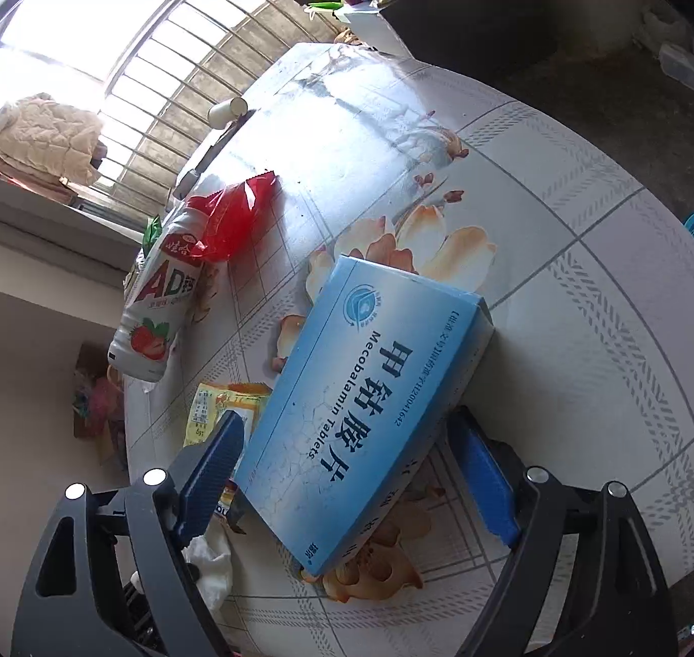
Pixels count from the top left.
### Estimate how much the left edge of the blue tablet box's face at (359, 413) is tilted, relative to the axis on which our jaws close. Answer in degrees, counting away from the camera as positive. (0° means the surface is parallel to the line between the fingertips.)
36

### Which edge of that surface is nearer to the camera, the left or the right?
The right edge.

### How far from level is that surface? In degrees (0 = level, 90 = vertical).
2°.

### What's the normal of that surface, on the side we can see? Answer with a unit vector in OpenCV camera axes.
x=-0.58, y=-0.23, z=-0.78

